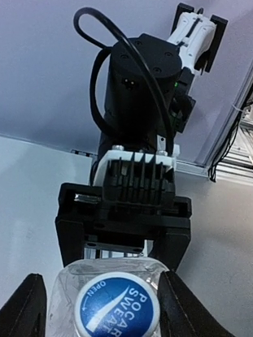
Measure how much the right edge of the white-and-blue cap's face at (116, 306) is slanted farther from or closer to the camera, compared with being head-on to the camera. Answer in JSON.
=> {"direction": "farther", "degrees": 6}
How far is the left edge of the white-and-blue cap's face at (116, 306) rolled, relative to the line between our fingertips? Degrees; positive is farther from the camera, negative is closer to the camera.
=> -2
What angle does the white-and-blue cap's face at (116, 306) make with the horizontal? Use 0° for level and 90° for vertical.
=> 19°
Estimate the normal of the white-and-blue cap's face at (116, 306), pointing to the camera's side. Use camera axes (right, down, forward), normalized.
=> x=0.13, y=-0.51, z=-0.85
